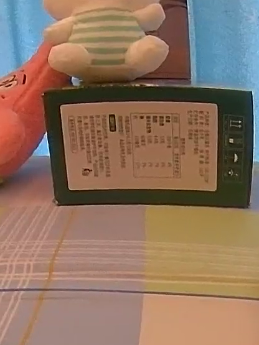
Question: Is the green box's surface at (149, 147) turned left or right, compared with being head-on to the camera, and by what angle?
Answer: 0 deg

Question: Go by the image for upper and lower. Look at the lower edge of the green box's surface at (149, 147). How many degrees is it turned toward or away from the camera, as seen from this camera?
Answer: away by 9 deg

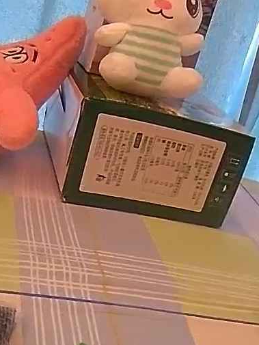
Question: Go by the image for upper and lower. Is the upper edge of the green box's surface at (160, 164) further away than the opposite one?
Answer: nope

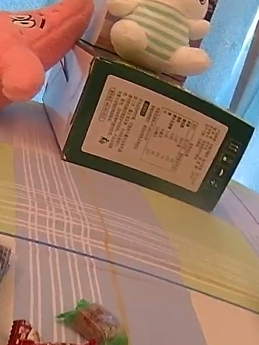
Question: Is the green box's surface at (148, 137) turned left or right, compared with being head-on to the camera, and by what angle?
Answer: right by 18 deg

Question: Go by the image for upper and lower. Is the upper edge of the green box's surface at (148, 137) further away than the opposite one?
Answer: nope

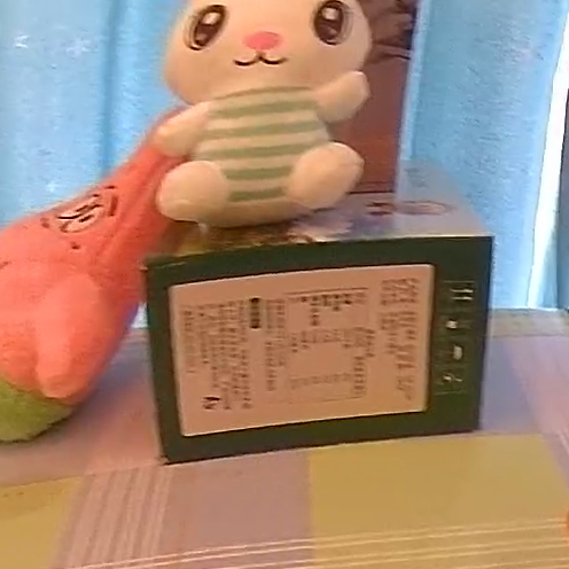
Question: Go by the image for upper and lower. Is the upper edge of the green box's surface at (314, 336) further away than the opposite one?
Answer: nope

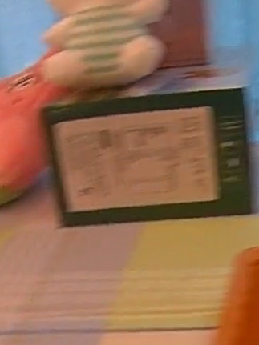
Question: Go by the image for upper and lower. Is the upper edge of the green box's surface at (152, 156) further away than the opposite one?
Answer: nope

